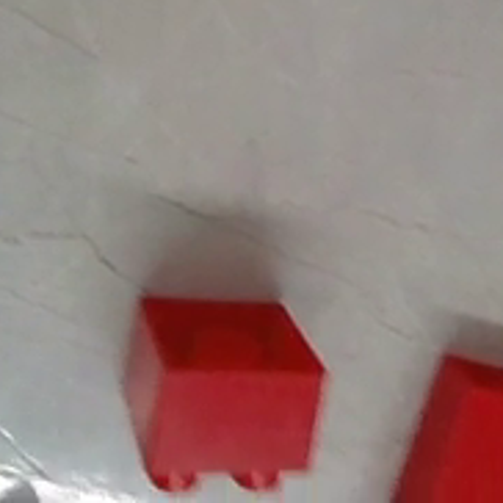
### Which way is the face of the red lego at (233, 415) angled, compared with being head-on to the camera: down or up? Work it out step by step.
Normal (right, down, forward): (0.20, 0.42, -0.89)
Result: down

